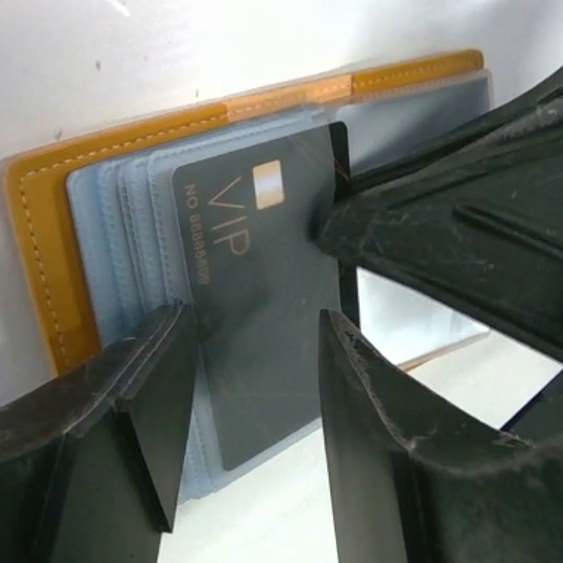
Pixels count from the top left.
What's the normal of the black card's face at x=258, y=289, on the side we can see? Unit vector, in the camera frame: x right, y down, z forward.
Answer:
(0.66, 0.25, -0.71)
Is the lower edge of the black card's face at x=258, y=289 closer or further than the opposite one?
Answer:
Further
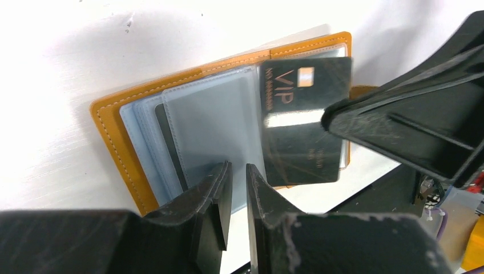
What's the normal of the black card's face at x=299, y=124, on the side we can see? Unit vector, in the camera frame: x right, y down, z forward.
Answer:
(0.01, 0.41, -0.91)
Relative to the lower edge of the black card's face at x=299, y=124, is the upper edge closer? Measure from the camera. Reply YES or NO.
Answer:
YES
